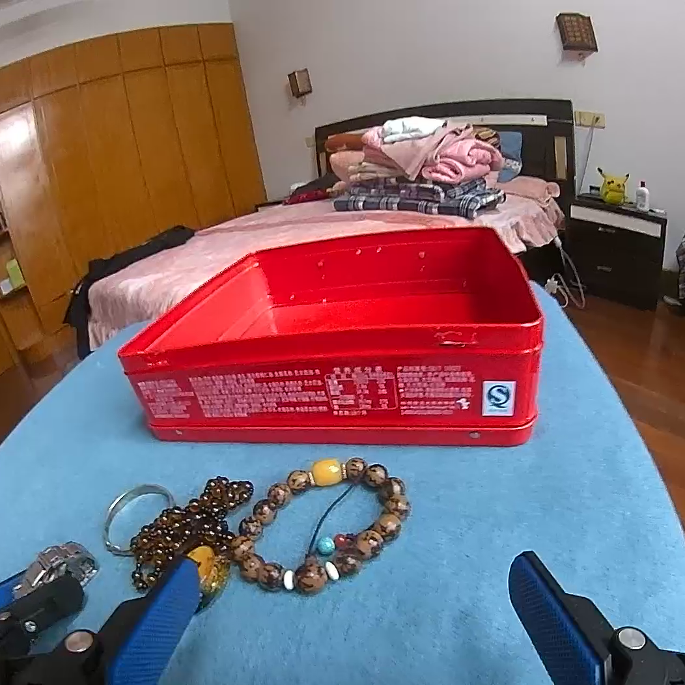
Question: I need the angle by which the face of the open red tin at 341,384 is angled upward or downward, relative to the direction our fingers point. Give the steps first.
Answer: Normal (right, down, forward): [-0.23, 0.45, -0.87]
Fingers: [0.03, 0.00, 1.00]
Result: down by 27 degrees

